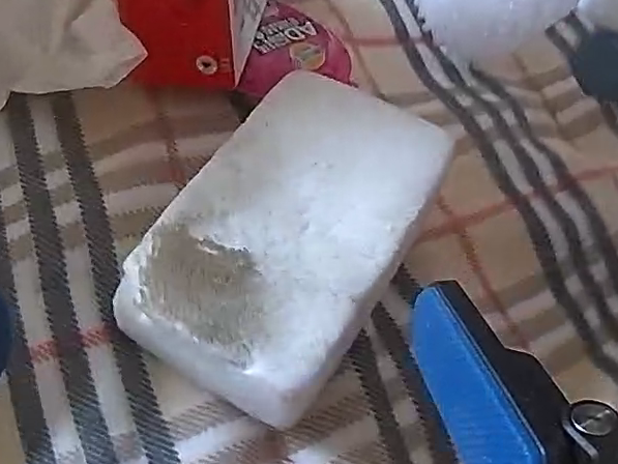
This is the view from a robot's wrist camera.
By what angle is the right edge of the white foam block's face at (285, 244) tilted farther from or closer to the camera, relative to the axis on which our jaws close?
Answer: 1° closer
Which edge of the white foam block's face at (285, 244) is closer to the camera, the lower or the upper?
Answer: lower
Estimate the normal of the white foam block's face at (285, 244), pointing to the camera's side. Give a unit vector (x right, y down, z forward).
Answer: x=0.12, y=-0.51, z=-0.85
